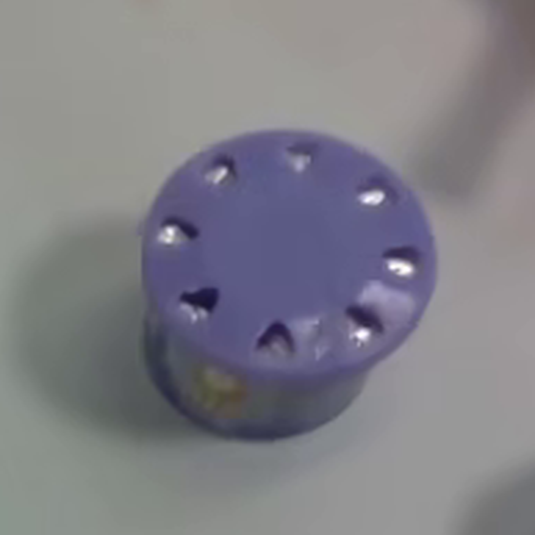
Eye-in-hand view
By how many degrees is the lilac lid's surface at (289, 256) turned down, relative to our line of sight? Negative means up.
-29

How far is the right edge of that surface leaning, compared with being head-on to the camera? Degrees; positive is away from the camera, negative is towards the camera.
8

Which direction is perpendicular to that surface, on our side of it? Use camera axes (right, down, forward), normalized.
x=0.11, y=-0.48, z=-0.87

